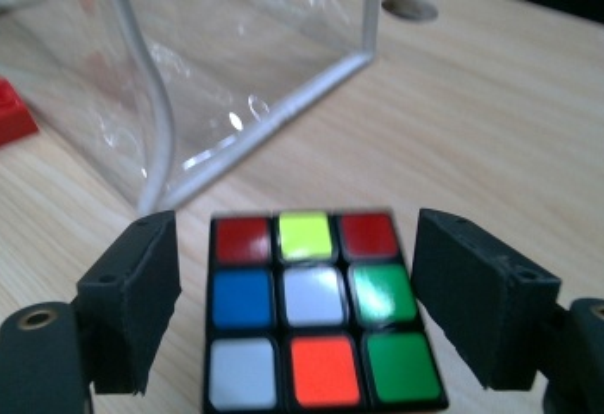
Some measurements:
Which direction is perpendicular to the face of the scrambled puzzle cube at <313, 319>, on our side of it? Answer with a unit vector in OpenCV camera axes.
[0.09, -0.63, -0.77]
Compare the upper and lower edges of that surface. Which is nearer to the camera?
the lower edge
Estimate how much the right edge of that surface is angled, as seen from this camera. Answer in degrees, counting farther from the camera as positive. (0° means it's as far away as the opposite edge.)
7
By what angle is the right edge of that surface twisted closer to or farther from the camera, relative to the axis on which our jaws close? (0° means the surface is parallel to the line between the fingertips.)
0 deg
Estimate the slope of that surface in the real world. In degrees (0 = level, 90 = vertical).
3 deg
